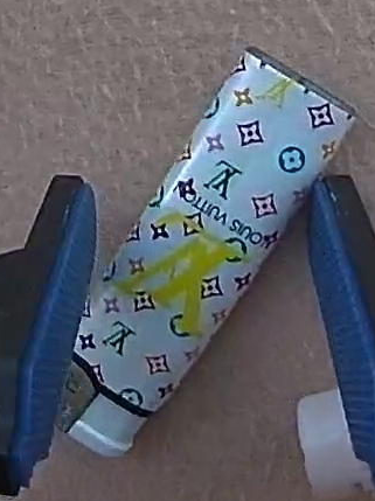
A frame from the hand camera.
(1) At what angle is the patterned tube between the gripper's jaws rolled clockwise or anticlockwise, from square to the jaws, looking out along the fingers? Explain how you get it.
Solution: Ends: upper (300,75); lower (79,442)
Axis, lower to upper (right, down, forward): [0.49, -0.84, -0.23]
Fingers: [0.01, -0.56, 0.83]
Result: clockwise by 31 degrees
